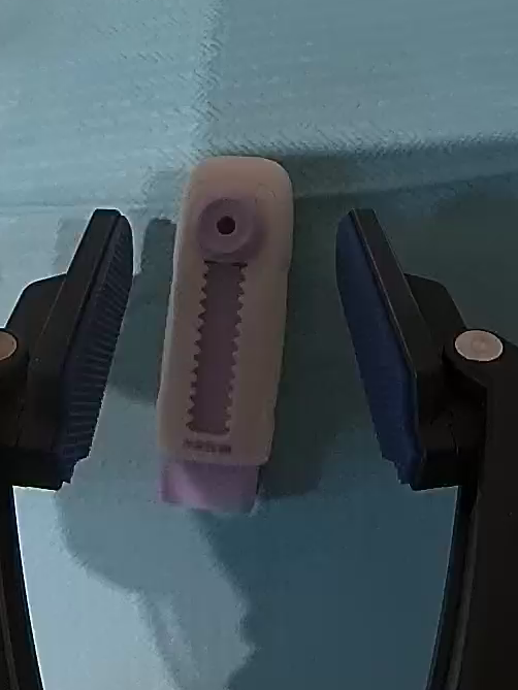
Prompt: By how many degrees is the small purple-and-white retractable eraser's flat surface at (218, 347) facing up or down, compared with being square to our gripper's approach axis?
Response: 39° up

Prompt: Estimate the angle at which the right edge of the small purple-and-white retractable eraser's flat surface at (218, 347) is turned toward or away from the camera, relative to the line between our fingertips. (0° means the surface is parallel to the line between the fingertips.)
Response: 10° toward the camera

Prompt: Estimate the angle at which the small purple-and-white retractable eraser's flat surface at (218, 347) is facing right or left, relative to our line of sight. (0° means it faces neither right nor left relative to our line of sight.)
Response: 11° left

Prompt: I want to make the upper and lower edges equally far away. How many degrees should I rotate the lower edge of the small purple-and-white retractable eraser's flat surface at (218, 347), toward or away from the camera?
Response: Turn it 2° toward the camera

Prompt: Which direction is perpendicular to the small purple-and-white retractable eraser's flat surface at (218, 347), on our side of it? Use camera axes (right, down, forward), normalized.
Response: (-0.13, 0.03, -0.99)

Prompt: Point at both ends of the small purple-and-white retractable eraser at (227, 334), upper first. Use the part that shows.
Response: (248, 155) and (205, 511)

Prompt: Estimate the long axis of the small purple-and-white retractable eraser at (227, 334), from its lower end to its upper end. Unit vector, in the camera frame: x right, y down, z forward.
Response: (0.11, -0.99, -0.05)

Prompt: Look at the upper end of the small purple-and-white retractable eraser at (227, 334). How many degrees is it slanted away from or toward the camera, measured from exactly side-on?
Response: 2° toward the camera

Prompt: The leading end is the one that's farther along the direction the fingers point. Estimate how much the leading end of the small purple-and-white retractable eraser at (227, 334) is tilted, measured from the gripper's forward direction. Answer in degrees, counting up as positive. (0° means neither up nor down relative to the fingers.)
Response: 53

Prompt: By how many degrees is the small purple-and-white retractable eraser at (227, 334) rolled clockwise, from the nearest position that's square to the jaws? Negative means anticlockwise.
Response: 8

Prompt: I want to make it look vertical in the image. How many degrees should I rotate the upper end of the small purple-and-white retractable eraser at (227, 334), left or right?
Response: Turn it 7° left

